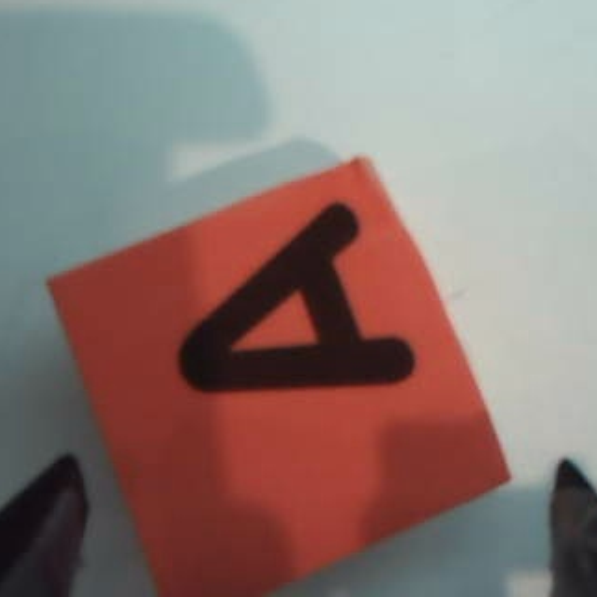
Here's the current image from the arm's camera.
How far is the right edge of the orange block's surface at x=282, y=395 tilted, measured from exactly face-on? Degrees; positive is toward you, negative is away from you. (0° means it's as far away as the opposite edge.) 4
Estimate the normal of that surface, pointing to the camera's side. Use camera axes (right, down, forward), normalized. x=-0.06, y=0.02, z=-1.00
